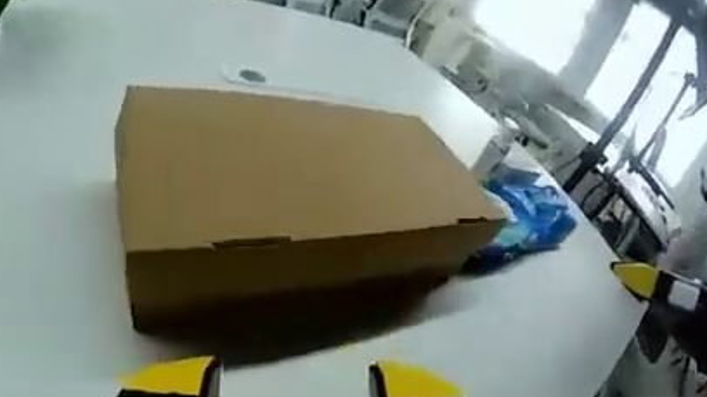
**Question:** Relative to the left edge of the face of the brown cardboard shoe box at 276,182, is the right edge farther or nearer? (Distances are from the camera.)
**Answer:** Farther

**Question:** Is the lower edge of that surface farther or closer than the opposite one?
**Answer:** Closer

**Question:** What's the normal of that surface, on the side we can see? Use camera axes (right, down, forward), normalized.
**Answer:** [0.40, -0.70, -0.60]

